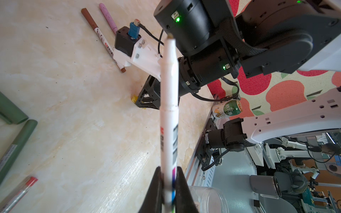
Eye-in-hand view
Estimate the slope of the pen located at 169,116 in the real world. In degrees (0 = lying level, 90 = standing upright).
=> 30 degrees.
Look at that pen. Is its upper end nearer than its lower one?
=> Yes.
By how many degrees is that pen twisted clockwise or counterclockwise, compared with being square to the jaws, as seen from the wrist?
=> 1 degree clockwise.
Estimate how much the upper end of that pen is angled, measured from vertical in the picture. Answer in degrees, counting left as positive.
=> -1
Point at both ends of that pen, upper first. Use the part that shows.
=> 170,33 and 168,212
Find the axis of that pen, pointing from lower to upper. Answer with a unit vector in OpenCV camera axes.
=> (0.02, -0.94, -0.33)
